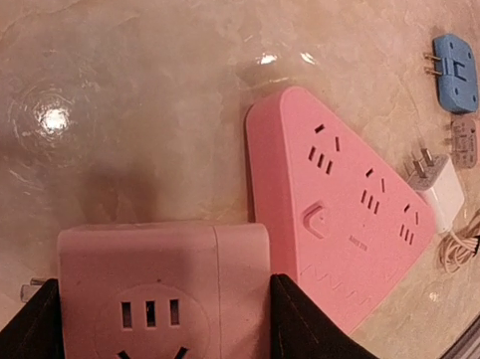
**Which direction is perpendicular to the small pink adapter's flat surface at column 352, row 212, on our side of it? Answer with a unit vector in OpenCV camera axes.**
[0.51, -0.12, -0.85]

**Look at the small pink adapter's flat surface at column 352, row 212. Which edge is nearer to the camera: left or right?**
left

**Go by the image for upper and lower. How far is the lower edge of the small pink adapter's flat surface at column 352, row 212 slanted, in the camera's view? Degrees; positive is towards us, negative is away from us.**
5

